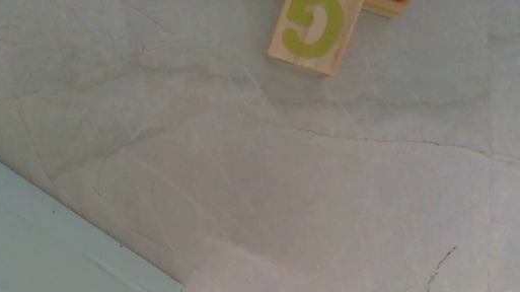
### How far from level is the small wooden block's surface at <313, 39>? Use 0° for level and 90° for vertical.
1 deg

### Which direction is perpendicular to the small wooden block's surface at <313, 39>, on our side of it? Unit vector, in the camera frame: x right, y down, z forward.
[0.02, 0.01, -1.00]

